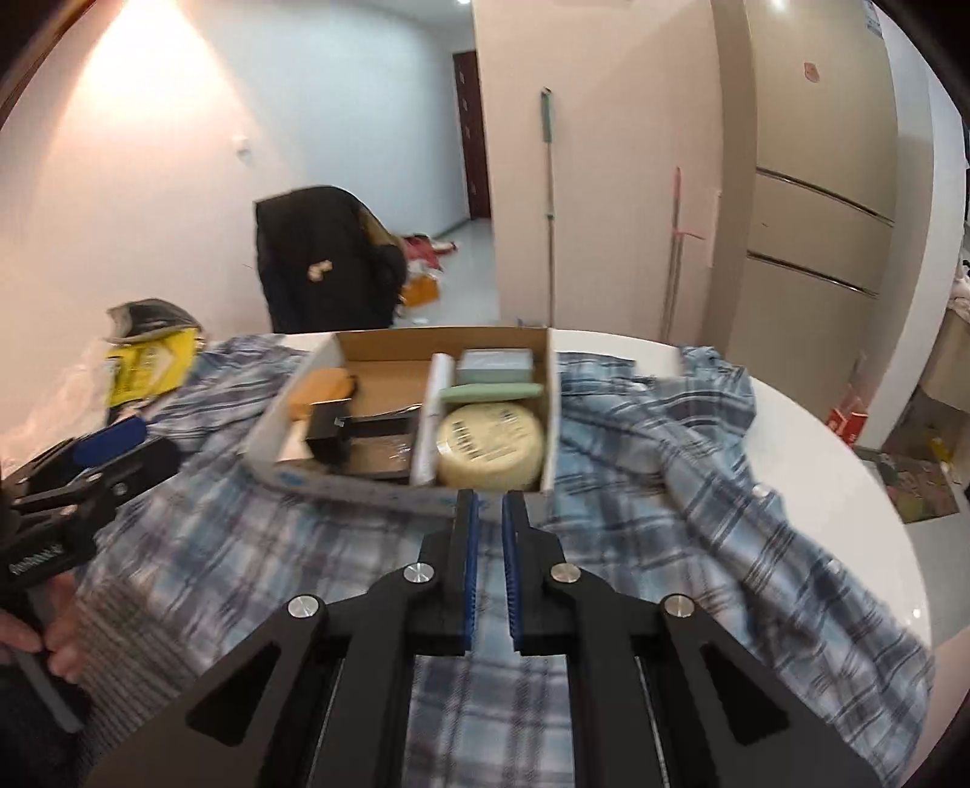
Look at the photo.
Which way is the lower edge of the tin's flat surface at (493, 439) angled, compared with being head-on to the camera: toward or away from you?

Toward me

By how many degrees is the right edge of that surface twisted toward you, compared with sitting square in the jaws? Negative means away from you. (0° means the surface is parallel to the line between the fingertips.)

6

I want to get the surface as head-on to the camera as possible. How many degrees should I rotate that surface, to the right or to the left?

Turn it 6 degrees to the right

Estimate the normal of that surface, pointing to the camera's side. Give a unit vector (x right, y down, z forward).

[-0.10, -0.76, -0.64]

